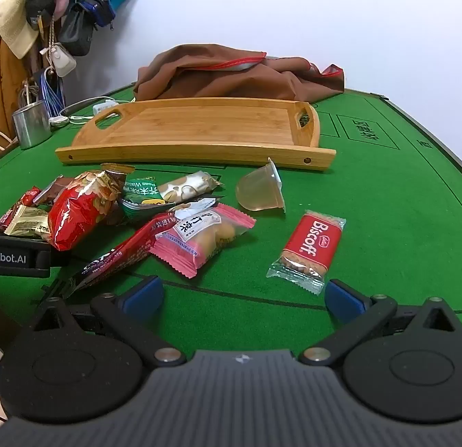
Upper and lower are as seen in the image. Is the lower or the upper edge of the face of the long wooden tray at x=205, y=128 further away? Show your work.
Normal (right, down, forward): [-0.02, -0.77, -0.63]
Result: the upper edge

